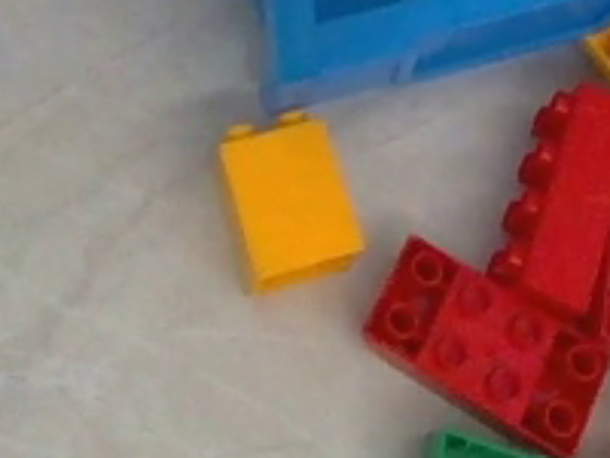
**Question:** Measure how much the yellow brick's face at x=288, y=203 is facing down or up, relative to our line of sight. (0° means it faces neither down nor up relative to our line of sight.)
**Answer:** Up by 12°

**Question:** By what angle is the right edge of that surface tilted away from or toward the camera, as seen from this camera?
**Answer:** Away by 6°

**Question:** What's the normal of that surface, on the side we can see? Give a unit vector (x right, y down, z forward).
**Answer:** [0.12, -0.18, -0.98]

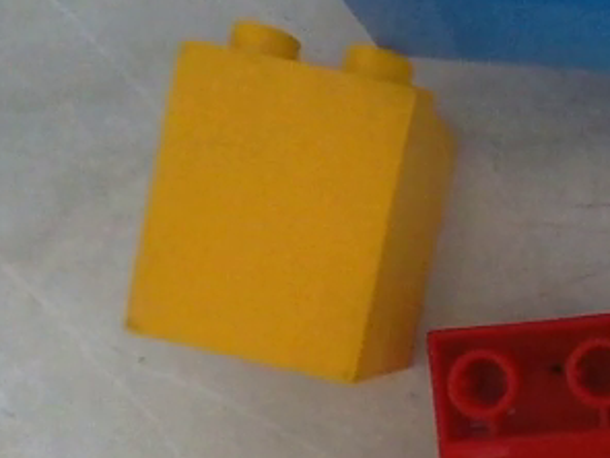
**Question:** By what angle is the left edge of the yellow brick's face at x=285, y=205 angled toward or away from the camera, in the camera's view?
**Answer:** Away by 20°

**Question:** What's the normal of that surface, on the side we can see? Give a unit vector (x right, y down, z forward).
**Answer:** [-0.32, -0.10, -0.94]

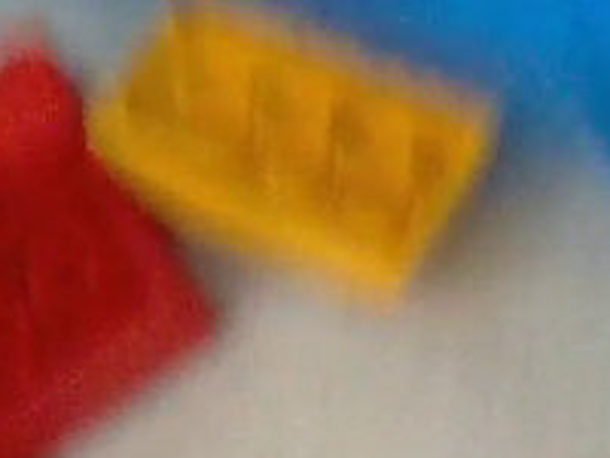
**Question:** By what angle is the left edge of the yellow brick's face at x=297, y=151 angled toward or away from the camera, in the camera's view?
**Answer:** Away by 28°

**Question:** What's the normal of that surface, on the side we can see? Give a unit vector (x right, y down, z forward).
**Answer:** [-0.44, -0.32, -0.84]

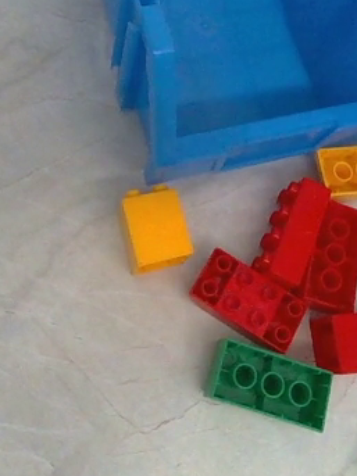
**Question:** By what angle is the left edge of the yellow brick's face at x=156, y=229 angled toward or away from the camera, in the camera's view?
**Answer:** Toward by 7°

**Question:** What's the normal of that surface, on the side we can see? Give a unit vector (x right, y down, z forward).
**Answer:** [0.15, -0.20, -0.97]

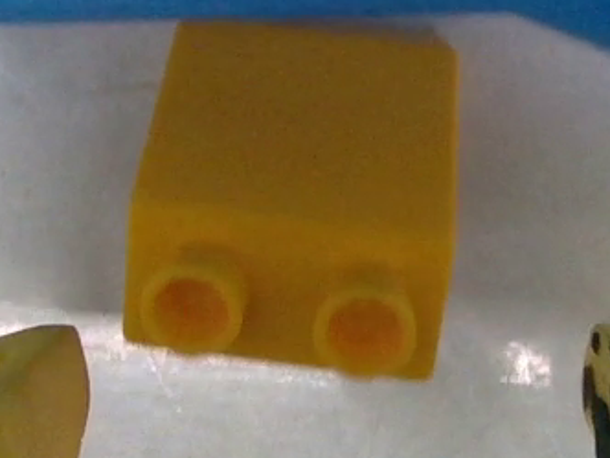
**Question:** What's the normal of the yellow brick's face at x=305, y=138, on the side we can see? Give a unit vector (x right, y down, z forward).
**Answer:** [0.09, -0.48, -0.87]

